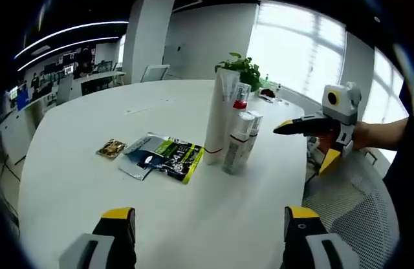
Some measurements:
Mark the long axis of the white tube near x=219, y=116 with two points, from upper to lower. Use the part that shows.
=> x=227, y=69 and x=210, y=164
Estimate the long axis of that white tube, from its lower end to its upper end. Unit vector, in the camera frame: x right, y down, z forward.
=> x=0.12, y=-0.86, z=-0.49
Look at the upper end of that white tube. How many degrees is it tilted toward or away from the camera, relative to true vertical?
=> 0 degrees
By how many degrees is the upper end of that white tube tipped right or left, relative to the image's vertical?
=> right by 10 degrees
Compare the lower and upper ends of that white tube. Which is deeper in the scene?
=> lower
